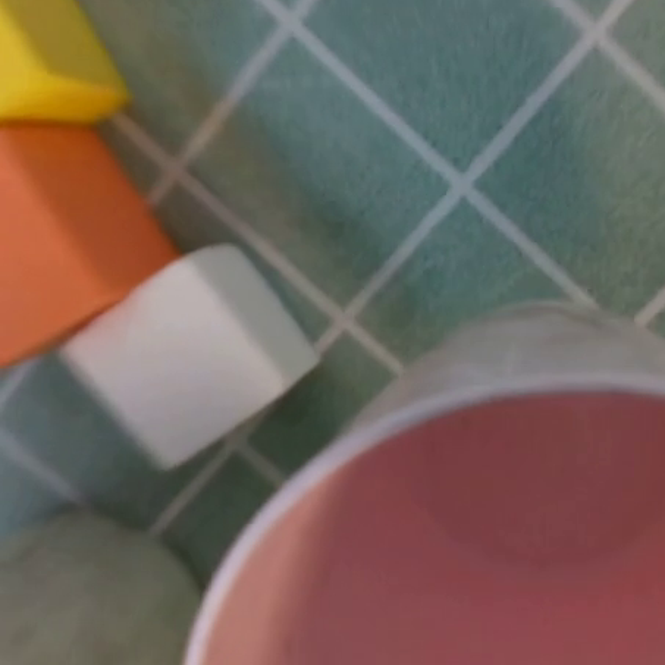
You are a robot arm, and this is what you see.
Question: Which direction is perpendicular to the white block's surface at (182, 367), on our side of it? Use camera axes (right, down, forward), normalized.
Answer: (-0.21, 0.27, -0.94)

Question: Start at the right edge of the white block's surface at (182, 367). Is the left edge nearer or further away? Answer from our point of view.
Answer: further away

